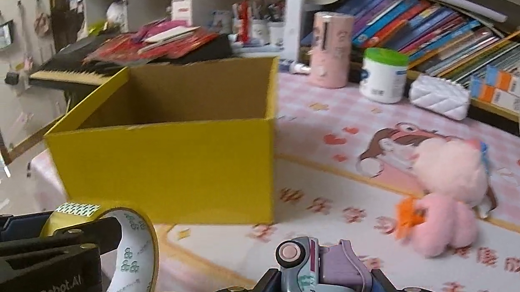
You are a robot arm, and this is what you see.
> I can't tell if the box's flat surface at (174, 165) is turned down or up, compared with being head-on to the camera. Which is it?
Down.
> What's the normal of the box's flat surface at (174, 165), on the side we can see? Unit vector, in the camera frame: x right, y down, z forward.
x=-0.05, y=0.52, z=-0.85
